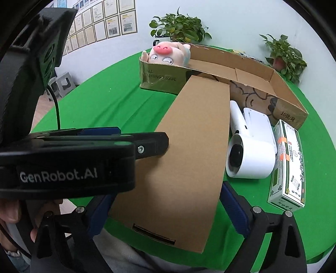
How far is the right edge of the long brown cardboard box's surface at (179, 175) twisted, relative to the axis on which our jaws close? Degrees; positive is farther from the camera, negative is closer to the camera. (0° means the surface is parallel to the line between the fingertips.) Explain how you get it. Normal (right, down, forward): [0.00, -0.65, -0.76]
Line between the fingertips: [1.00, 0.00, 0.00]
Result: 0
